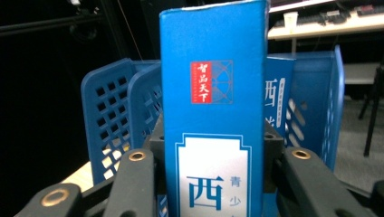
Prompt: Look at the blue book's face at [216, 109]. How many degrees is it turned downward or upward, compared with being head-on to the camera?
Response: downward by 8°

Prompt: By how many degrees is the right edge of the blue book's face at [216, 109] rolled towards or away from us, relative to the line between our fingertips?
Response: towards us by 11°

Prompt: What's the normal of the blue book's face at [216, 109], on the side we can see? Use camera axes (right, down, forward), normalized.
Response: (-0.18, 0.13, -0.98)

